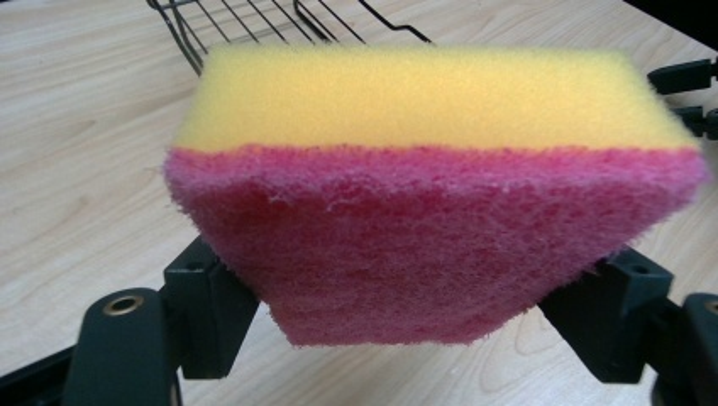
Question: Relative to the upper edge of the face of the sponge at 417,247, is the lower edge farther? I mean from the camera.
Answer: yes

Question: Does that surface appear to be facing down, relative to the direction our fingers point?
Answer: yes

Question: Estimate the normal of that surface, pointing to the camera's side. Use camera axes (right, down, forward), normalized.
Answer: x=0.02, y=0.86, z=-0.51

